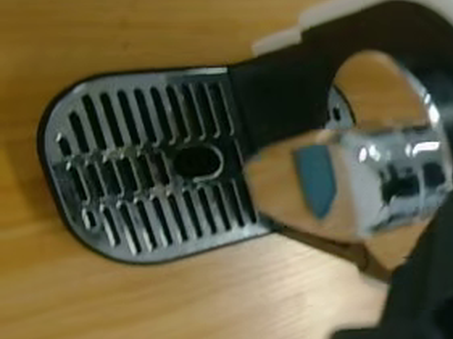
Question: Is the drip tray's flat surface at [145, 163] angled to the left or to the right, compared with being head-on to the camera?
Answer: To the right.

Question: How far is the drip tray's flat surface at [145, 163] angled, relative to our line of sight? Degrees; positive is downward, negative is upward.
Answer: 3

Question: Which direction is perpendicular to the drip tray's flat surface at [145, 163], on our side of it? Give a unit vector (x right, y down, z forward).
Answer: (0.27, 0.06, -0.96)

